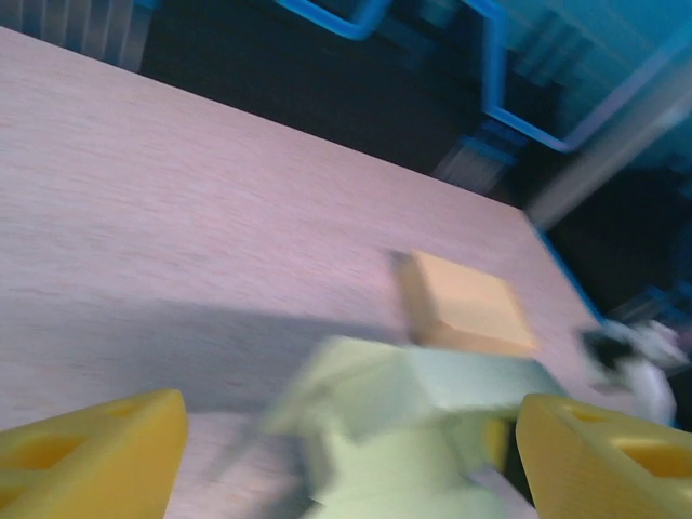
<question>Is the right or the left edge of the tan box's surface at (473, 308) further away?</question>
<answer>the right edge</answer>
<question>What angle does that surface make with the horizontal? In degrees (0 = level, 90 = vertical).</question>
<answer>1 deg</answer>
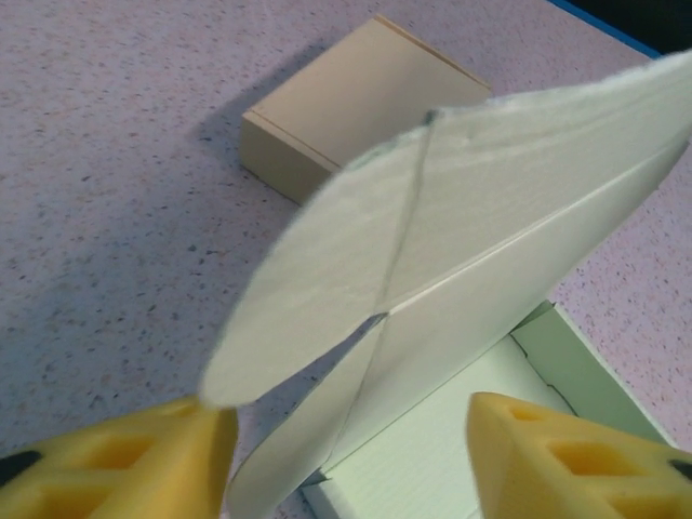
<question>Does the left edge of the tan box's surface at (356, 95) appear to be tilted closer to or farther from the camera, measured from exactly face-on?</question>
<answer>closer</answer>
